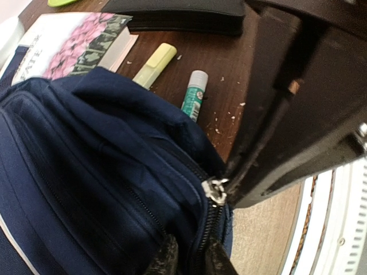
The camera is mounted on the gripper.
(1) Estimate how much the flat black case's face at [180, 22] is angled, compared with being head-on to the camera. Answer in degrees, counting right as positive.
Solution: -9
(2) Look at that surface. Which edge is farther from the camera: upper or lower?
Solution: lower
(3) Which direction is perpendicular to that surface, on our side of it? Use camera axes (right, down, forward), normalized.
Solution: x=-0.12, y=0.89, z=-0.44
